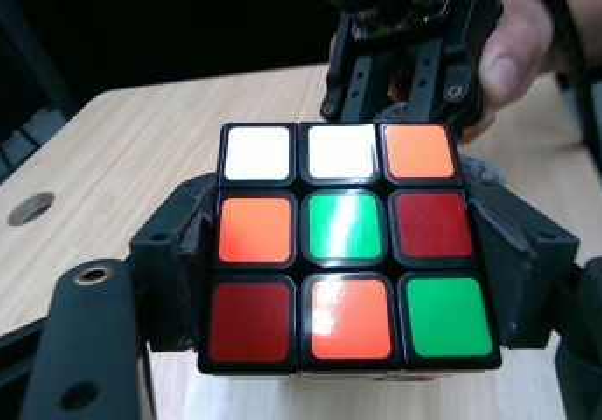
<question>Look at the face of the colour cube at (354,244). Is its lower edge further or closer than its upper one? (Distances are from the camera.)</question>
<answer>closer</answer>
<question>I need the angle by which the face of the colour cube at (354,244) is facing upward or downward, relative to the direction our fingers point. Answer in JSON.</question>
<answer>{"direction": "up", "degrees": 44}</answer>
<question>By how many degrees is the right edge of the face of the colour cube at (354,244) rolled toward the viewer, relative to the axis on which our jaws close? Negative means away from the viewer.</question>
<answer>0</answer>
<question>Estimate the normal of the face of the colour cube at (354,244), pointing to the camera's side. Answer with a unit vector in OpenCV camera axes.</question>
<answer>[-0.03, -0.45, -0.89]</answer>
